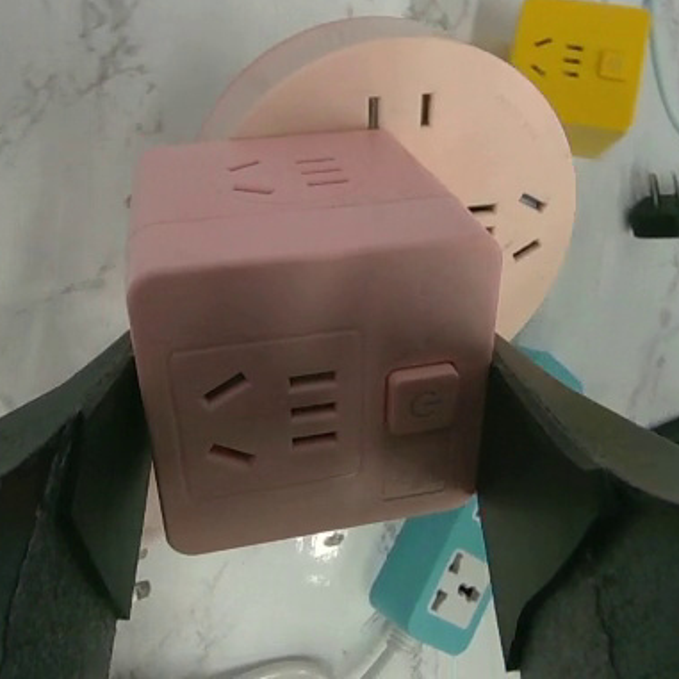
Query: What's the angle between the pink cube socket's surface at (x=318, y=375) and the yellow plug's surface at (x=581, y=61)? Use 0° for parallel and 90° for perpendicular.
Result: 36°
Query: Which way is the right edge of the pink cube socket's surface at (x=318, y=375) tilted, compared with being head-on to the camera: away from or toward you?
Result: away
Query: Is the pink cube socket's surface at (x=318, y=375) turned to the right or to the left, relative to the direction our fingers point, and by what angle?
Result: right by 13°
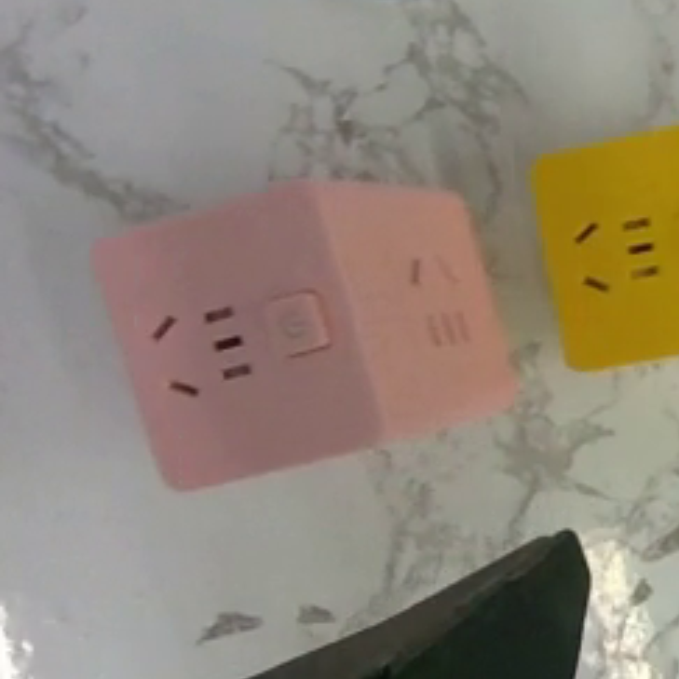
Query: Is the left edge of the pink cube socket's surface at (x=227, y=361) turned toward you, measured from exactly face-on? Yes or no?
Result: no
